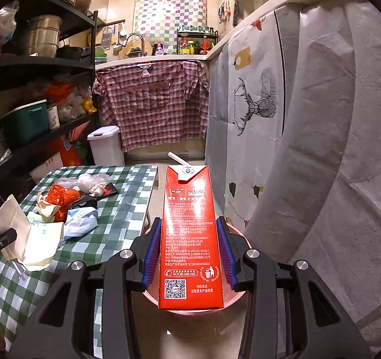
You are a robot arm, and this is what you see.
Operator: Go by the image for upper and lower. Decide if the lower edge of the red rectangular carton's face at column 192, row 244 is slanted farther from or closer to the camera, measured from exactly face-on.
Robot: closer
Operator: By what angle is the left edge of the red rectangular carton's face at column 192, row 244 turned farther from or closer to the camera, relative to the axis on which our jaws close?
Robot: closer by 2°
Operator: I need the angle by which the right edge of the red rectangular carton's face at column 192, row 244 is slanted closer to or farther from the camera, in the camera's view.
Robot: farther by 4°
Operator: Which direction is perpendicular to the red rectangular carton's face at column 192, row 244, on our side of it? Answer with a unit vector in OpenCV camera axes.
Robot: (0.05, -0.69, -0.72)
